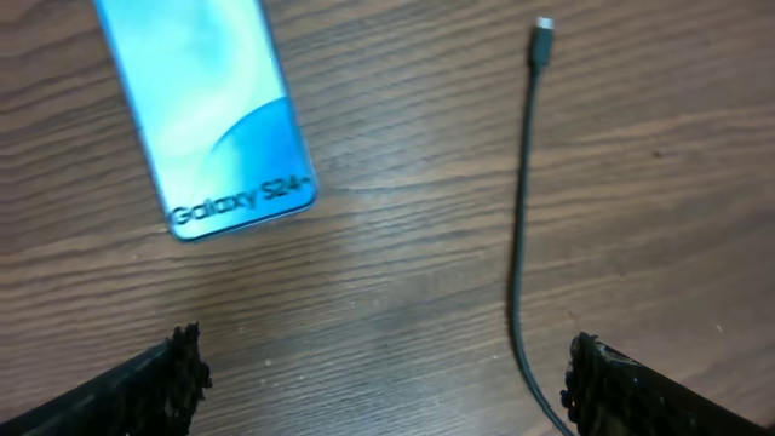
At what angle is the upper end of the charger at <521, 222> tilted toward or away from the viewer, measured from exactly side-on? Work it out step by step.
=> Ends: upper <531, 18>; lower <510, 424>
Axis, lower to upper (right, down, forward): [0.05, -1.00, -0.01]
Result: 0°
